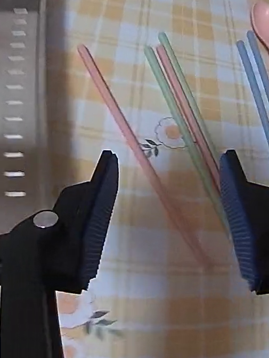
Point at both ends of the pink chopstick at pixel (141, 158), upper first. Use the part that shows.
(80, 44) and (208, 267)
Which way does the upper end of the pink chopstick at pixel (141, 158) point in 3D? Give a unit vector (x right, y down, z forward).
[-0.47, -0.86, 0.20]
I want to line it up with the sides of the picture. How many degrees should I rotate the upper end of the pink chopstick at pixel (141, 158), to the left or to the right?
turn it to the right by 30°
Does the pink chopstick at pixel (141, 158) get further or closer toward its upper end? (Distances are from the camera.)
further
